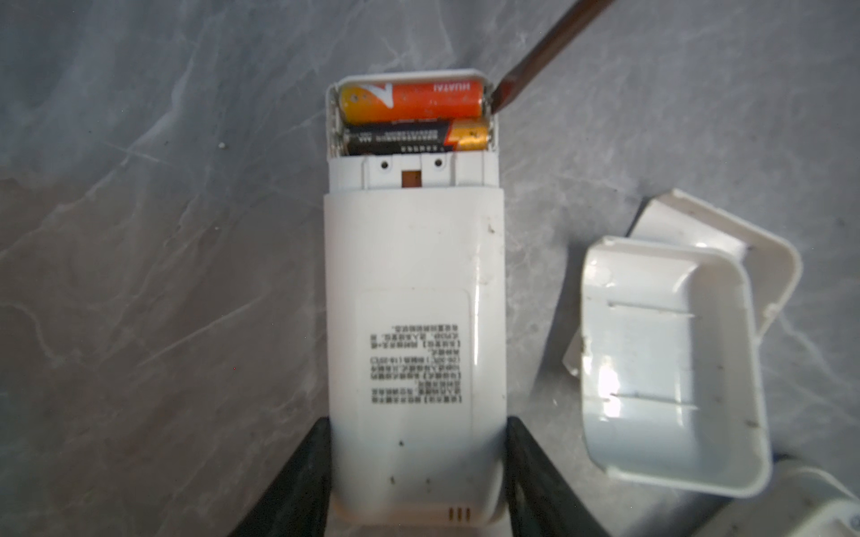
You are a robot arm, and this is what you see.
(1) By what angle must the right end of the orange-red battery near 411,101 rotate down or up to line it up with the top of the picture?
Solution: turn it 4 deg down
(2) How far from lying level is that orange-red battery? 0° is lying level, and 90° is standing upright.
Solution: 5 deg
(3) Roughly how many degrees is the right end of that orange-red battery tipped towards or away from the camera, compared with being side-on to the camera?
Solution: 4 deg towards
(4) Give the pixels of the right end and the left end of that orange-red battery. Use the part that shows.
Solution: 484,97 and 339,106
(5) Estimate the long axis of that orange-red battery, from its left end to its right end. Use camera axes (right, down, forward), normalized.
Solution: (1.00, -0.02, -0.04)
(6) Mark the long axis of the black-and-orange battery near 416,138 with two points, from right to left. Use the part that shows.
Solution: 489,133 and 343,143
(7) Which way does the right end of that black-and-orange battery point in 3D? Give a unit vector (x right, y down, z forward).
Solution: (1.00, -0.04, -0.03)
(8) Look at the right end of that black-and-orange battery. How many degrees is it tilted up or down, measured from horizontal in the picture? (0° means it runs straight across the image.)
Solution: 4 deg up
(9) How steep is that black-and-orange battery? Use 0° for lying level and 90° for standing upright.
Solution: 6 deg
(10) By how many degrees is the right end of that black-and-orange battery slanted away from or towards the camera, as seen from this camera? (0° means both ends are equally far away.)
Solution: 3 deg towards
